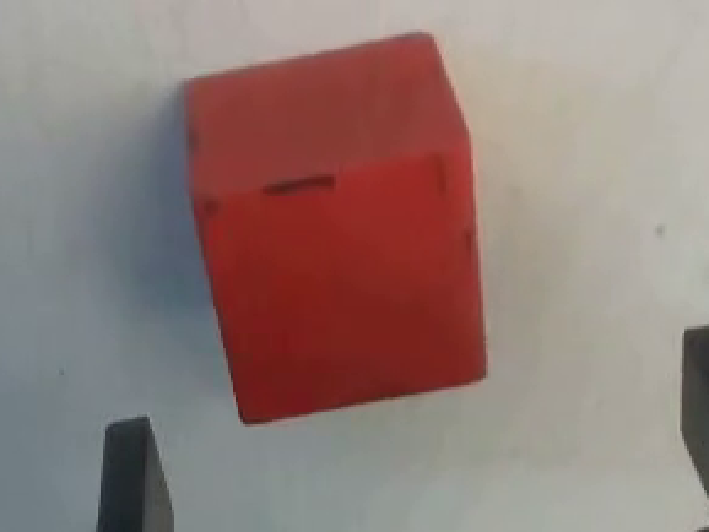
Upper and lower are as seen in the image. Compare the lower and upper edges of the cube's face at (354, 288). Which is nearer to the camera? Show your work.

Normal (right, down, forward): (0.09, 0.48, -0.87)
Result: upper

